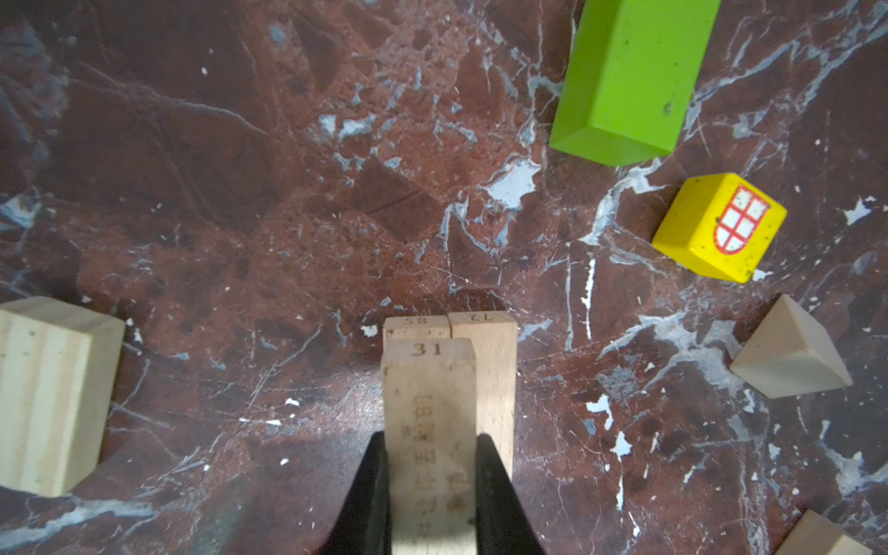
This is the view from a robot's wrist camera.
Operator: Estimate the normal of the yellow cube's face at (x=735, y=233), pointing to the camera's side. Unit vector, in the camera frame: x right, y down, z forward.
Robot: (0.10, 0.18, -0.98)
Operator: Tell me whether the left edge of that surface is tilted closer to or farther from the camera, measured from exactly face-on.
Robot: closer
